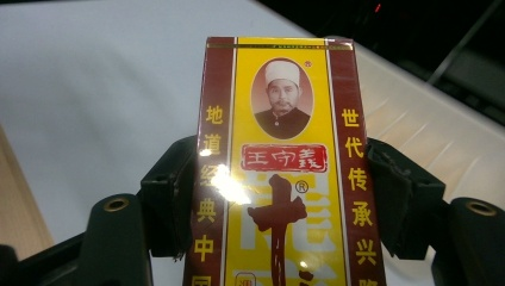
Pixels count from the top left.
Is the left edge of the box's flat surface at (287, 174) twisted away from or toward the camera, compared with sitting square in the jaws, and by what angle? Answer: 0 degrees
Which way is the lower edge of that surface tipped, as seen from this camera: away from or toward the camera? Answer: toward the camera
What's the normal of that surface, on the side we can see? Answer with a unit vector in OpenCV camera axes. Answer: (0.01, -0.36, -0.93)
